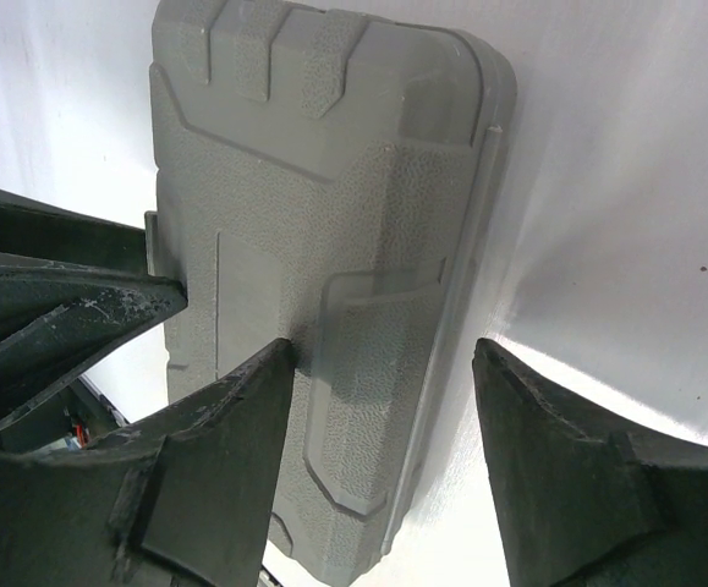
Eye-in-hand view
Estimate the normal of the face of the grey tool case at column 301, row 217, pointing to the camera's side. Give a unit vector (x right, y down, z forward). [-0.64, 0.28, -0.71]
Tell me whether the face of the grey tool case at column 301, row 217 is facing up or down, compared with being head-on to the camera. Down
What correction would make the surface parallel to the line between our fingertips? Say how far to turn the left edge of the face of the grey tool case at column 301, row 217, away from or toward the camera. Turn it toward the camera by 37°
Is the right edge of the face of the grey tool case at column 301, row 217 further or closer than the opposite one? Closer
